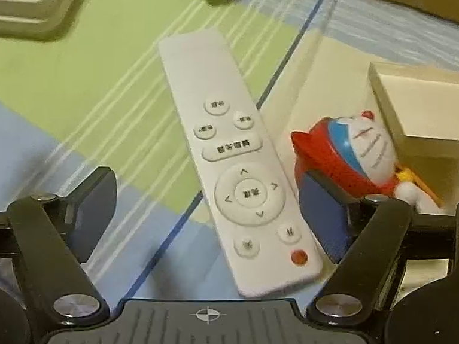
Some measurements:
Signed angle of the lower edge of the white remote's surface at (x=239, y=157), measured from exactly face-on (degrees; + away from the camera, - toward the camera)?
-28
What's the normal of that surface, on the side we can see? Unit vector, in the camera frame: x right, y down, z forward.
x=0.04, y=-0.45, z=-0.89
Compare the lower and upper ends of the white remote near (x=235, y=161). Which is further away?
The upper end.
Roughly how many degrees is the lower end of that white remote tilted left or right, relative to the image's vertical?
Right by 19°.
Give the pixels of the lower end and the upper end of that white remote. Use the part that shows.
(x=280, y=291) and (x=189, y=29)
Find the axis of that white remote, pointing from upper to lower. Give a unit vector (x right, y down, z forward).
x=0.29, y=0.86, z=-0.41
